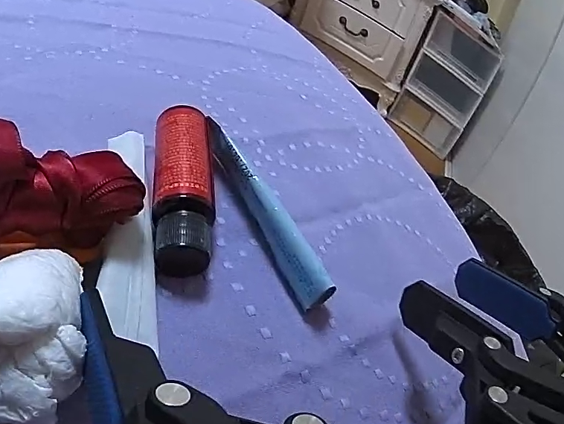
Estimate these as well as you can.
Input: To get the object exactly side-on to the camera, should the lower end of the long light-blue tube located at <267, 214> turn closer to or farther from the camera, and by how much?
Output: turn it 22° farther from the camera
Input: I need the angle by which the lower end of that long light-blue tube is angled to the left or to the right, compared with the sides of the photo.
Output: 34° to the right
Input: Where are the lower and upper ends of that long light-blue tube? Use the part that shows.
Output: <322, 304> and <205, 128>
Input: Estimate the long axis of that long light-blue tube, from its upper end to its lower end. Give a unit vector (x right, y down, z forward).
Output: (0.56, 0.76, -0.33)
